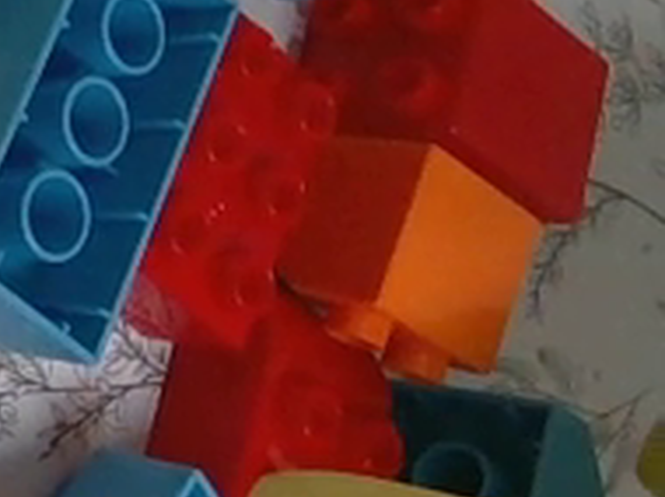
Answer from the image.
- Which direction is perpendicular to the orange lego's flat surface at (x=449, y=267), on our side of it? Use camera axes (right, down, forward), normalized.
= (0.80, 0.07, -0.59)
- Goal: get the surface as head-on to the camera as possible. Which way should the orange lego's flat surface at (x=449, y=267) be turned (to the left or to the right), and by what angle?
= turn it left by 57 degrees
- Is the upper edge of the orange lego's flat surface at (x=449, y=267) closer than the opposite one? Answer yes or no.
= yes
